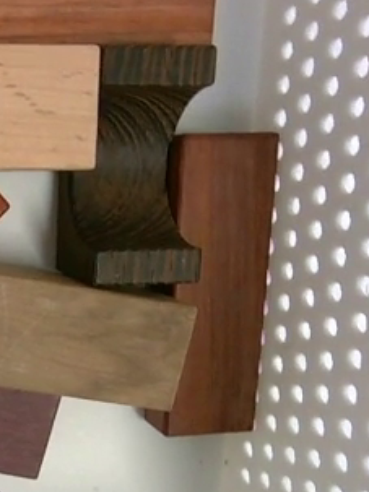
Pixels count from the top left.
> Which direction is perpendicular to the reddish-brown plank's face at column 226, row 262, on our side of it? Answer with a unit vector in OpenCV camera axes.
[0.64, 0.08, -0.77]
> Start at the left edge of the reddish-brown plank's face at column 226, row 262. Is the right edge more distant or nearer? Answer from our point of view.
More distant
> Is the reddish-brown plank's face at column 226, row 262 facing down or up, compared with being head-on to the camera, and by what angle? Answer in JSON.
{"direction": "down", "degrees": 8}
